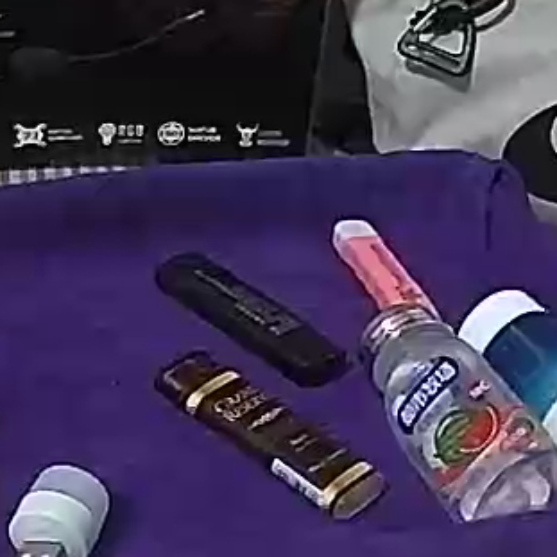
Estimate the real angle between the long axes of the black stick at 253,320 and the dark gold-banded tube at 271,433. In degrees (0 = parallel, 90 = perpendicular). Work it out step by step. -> Ends: right 343,381; left 162,261
Axis, left to right (right, down, forward): [0.72, 0.46, -0.52]
Other ends: right 374,507; left 166,361
Other axis, left to right: [0.75, 0.45, -0.49]
Result: 2°
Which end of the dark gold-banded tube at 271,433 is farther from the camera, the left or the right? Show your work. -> Ends: right 374,507; left 166,361
Axis, left to right (right, down, forward): [0.75, 0.45, -0.49]
Result: Left
